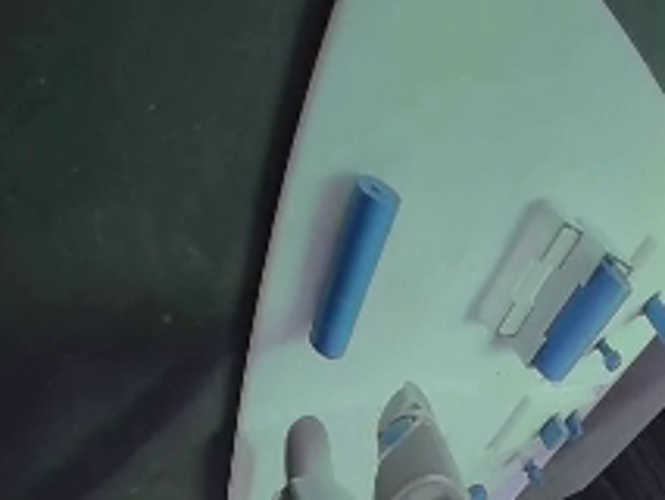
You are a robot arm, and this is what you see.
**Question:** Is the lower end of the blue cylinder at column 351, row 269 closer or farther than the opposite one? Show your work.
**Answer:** Ends: lower column 324, row 355; upper column 381, row 182
Axis, upper to lower (right, down, forward): [-0.30, 0.84, 0.46]
Result: farther

